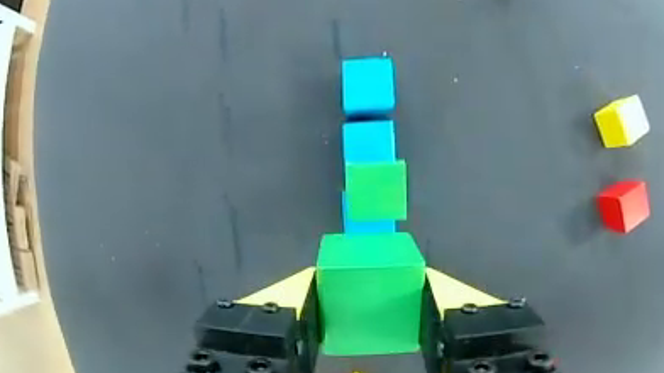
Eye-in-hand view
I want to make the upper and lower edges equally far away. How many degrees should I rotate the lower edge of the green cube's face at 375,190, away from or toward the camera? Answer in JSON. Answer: {"turn": "toward", "degrees": 3}
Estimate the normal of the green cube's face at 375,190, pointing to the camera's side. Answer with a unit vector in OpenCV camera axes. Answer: [-0.07, 0.04, -1.00]
